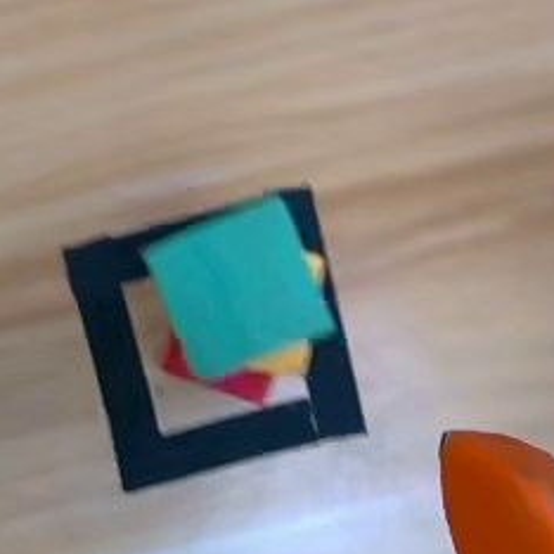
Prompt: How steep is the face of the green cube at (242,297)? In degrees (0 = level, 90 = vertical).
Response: 15°

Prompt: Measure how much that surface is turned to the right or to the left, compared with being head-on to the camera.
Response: 11° to the left

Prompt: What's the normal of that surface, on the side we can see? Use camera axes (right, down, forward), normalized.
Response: [-0.15, -0.09, -0.98]

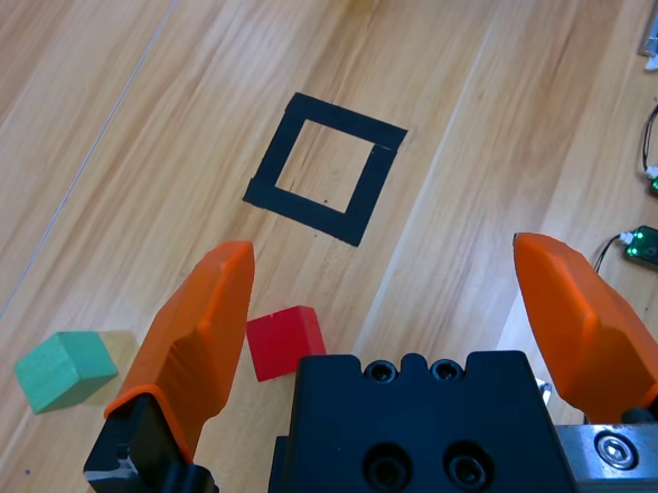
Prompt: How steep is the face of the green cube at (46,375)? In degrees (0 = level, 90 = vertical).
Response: 1°

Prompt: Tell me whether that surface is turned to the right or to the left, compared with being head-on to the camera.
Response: to the left

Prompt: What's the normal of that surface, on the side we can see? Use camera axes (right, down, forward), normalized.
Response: [-0.20, -0.16, -0.97]

